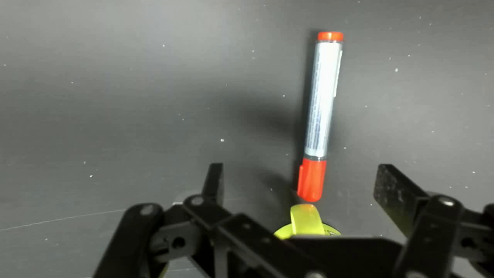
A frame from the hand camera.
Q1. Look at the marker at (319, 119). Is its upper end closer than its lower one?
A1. Yes.

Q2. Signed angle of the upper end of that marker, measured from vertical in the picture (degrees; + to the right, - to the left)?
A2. 7

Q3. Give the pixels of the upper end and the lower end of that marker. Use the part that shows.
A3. (330, 31) and (309, 201)

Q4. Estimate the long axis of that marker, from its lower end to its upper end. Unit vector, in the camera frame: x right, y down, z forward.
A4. [0.05, -0.97, -0.26]

